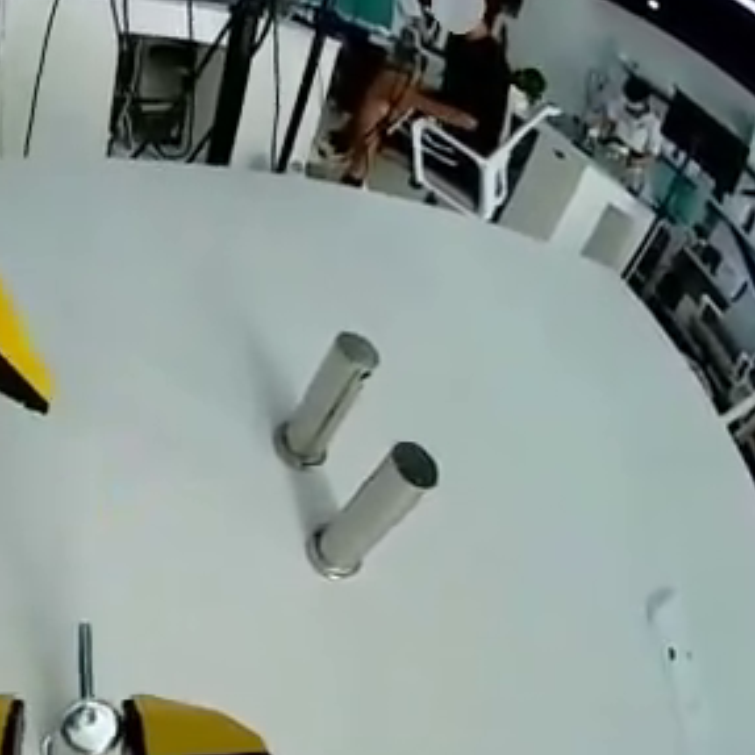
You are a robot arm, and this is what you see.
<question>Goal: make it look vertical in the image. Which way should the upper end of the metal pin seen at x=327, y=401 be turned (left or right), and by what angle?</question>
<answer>turn it left by 30 degrees</answer>
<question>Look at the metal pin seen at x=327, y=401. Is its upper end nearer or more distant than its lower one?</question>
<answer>nearer</answer>
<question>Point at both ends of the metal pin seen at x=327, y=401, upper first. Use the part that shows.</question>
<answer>x=362, y=336 and x=289, y=464</answer>
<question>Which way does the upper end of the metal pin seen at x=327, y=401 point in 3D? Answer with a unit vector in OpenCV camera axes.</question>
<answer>x=0.46, y=-0.70, z=-0.55</answer>
